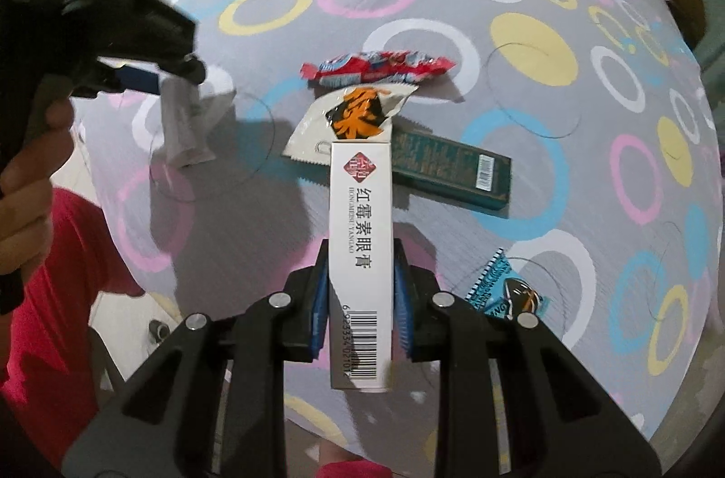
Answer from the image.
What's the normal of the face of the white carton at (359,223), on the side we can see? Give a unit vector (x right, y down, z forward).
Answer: [0.04, -0.04, -1.00]
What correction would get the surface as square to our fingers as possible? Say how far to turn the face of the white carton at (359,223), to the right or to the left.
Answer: turn it 2° left
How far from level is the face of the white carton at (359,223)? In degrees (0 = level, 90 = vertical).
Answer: 5°
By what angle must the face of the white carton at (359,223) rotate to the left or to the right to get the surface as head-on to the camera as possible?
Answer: turn it 2° left
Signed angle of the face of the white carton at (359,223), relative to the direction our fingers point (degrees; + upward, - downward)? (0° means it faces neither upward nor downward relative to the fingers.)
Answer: 29
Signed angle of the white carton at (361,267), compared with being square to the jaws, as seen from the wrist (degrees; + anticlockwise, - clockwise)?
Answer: -1
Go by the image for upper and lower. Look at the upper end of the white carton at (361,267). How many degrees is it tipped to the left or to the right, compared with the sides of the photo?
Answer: 1° right
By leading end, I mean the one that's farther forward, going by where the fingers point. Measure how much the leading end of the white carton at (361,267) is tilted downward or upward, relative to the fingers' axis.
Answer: 63° up
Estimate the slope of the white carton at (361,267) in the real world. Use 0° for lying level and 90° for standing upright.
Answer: 6°
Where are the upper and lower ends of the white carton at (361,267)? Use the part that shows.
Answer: (364,140) and (358,391)
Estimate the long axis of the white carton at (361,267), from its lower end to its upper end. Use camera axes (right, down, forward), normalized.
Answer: [0.02, -1.00, 0.01]
